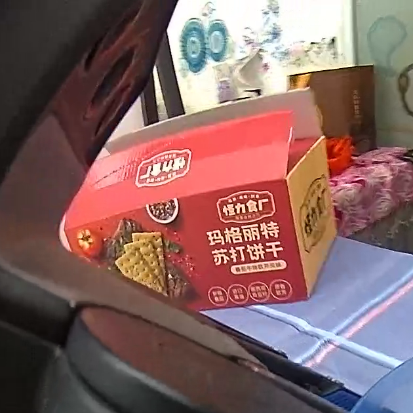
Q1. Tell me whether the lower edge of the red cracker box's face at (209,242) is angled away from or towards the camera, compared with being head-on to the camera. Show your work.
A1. Normal (right, down, forward): (-0.40, 0.35, -0.85)
Result: away from the camera

